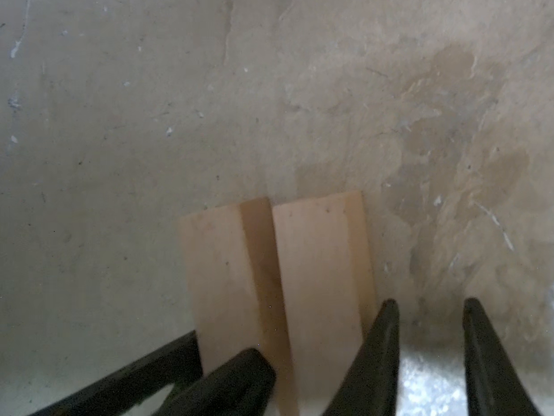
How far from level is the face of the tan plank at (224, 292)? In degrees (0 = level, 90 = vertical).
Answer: 2°
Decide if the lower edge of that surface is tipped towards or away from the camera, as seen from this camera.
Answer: Away from the camera
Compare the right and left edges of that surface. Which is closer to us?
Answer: The right edge
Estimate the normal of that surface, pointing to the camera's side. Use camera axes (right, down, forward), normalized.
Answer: x=-0.60, y=0.15, z=-0.79
